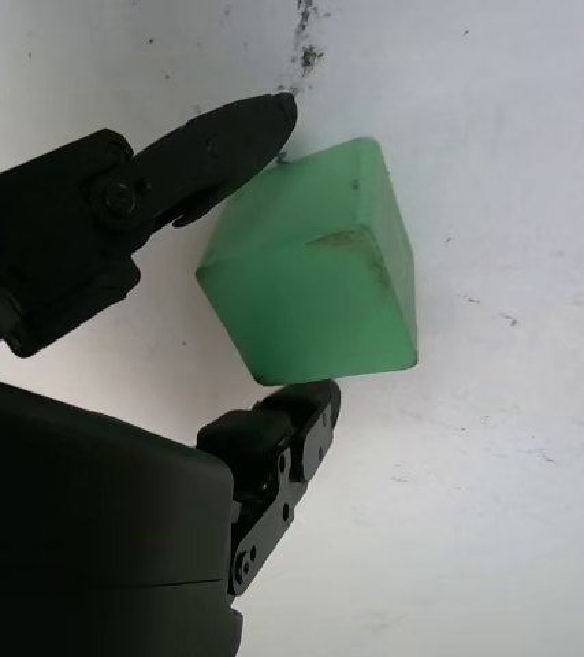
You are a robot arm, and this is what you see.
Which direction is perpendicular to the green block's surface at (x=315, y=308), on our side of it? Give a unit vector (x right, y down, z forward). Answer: (-0.17, 0.65, -0.74)
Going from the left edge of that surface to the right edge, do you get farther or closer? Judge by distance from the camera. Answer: Closer
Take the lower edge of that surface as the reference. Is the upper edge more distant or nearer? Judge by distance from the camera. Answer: Nearer
